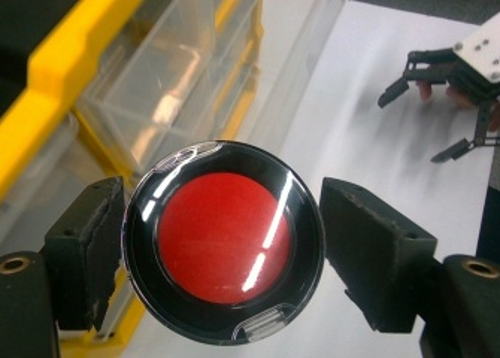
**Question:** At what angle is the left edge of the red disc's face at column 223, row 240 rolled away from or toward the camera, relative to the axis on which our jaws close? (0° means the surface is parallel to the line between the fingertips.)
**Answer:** 0 deg

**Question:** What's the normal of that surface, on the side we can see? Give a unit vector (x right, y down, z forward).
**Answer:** [0.17, -0.28, -0.94]

